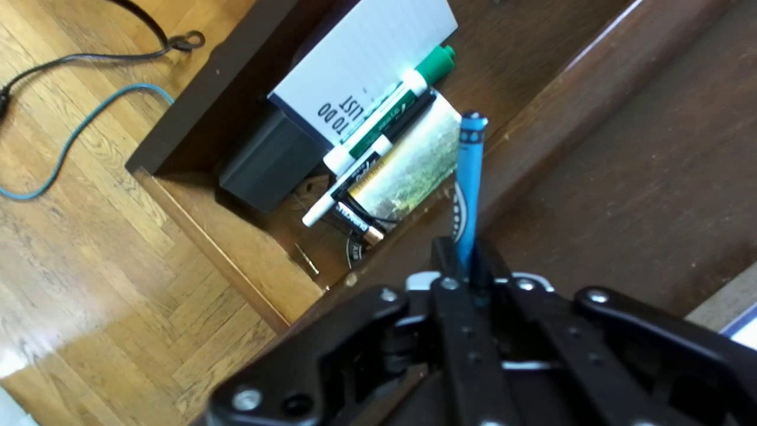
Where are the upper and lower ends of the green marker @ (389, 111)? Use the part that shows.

(451, 48) and (331, 171)

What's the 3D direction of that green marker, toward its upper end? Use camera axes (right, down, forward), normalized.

x=0.71, y=-0.69, z=-0.14

